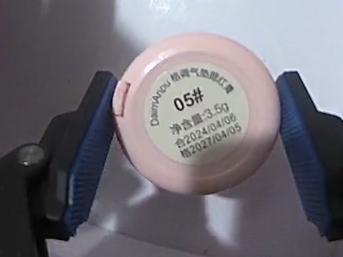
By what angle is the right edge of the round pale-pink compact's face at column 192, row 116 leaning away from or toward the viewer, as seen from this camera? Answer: Toward the viewer by 1 degree.
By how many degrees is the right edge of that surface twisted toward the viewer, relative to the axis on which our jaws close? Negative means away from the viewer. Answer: 0
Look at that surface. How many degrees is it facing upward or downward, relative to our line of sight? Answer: Downward by 4 degrees.
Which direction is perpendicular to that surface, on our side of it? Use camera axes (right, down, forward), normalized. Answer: (-0.06, 0.10, -0.99)
